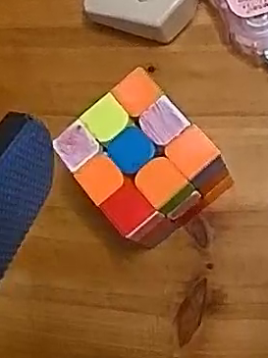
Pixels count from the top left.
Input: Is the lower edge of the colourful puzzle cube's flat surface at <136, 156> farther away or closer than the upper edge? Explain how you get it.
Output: Normal (right, down, forward): x=-0.27, y=-0.17, z=-0.95
Result: closer
